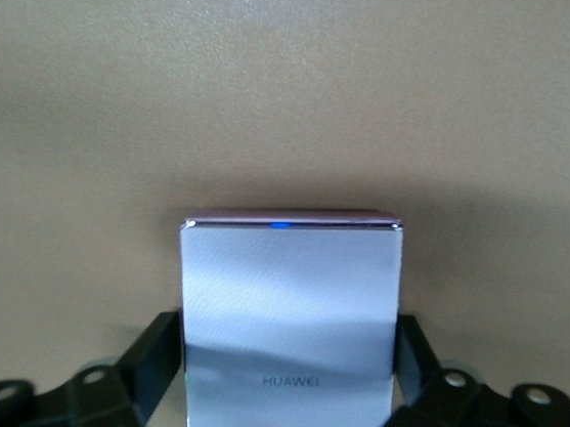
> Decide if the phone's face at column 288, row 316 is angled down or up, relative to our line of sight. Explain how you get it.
Normal (right, down, forward): x=-0.06, y=0.21, z=-0.98
Result: Down
